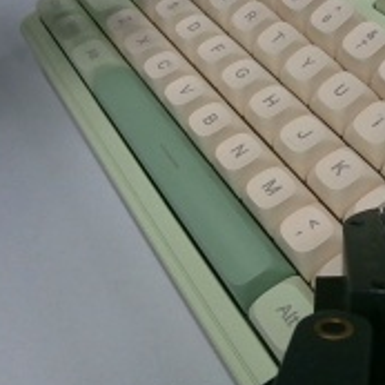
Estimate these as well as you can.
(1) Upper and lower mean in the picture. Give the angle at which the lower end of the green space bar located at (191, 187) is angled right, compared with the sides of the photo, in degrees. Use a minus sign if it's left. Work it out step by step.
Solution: Ends: lower (269, 294); upper (103, 67)
Result: 36
